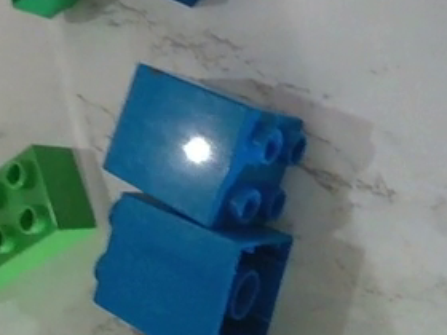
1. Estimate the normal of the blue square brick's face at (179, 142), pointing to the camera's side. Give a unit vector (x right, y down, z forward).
x=-0.48, y=-0.03, z=-0.88
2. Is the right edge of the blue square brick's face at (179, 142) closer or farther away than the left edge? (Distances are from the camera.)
Closer
